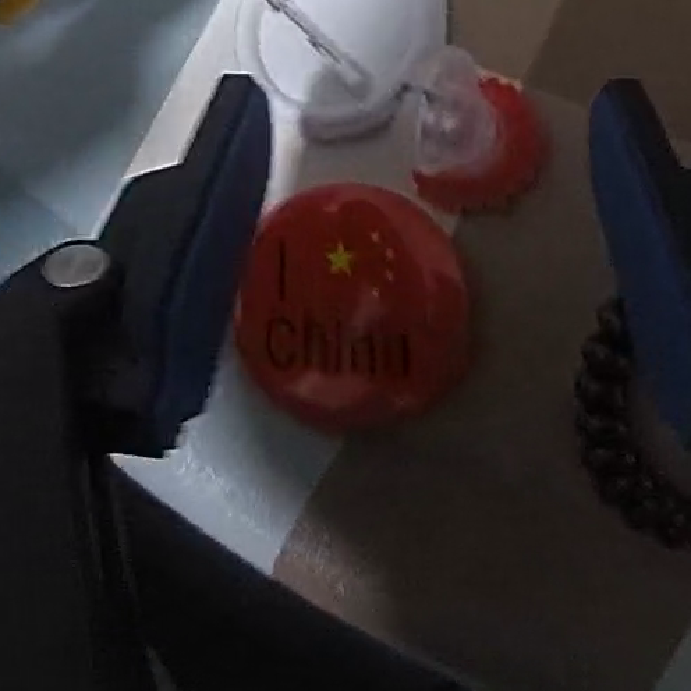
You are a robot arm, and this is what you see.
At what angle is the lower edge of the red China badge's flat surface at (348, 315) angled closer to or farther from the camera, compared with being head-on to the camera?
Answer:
0 deg.
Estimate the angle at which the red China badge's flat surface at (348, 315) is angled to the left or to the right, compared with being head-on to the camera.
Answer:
Left by 24 deg.
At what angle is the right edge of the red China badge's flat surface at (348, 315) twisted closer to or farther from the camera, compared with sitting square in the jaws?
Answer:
Closer by 19 deg.
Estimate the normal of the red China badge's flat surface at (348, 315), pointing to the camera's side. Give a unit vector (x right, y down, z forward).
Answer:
(-0.41, 0.03, -0.91)
